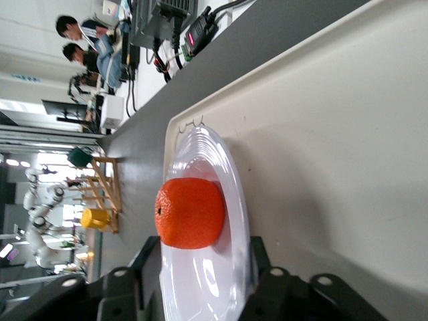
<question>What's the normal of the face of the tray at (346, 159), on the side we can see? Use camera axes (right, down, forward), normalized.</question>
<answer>x=-0.88, y=-0.06, z=-0.47</answer>
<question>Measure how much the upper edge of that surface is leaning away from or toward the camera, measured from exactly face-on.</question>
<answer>4° away</answer>
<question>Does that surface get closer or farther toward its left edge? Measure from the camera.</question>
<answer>farther</answer>
